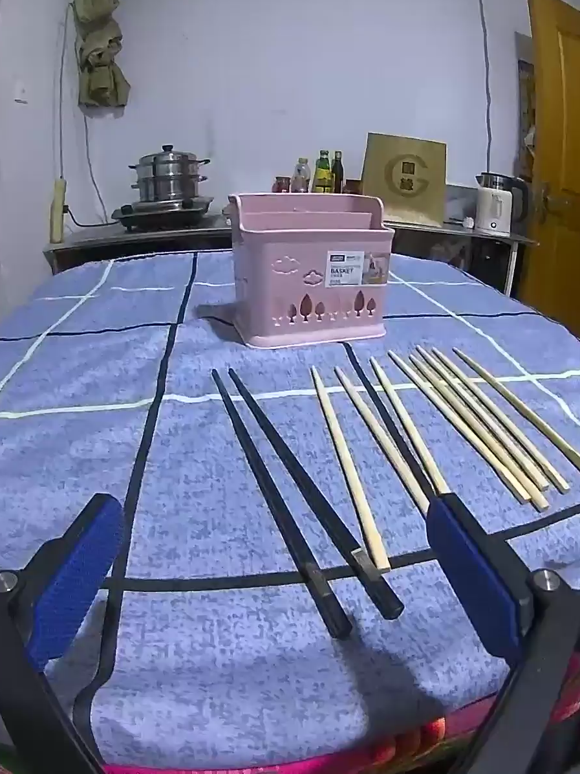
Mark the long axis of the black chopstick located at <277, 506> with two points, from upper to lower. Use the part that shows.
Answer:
<212, 370> and <345, 638>
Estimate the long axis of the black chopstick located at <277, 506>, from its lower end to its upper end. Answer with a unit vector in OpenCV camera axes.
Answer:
x=-0.36, y=-0.47, z=0.81
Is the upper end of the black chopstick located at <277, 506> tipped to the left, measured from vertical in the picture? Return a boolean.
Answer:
True
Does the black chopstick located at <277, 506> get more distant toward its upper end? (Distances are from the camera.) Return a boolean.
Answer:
True
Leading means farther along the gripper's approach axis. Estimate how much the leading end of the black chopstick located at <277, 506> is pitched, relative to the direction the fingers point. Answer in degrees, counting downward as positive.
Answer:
-14
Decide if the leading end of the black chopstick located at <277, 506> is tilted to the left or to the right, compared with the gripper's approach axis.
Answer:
To the left.
